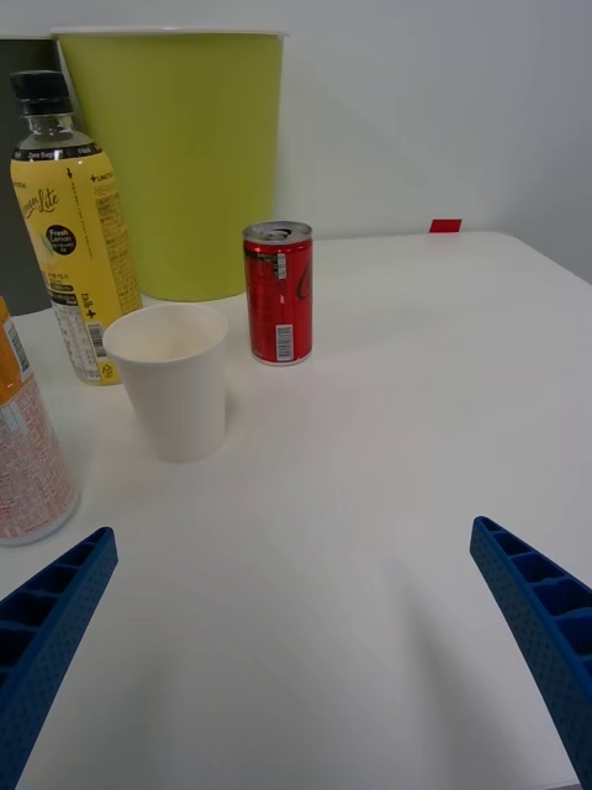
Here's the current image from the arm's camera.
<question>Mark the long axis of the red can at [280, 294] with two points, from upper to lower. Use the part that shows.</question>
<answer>[273, 221] and [286, 364]</answer>
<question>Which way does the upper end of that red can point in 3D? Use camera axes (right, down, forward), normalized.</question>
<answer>x=-0.07, y=-0.80, z=-0.59</answer>
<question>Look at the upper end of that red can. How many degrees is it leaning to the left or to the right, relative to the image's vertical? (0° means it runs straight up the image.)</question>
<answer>Left by 5°</answer>
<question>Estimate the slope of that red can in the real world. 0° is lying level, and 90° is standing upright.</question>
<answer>87°</answer>
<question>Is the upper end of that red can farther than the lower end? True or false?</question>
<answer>False</answer>
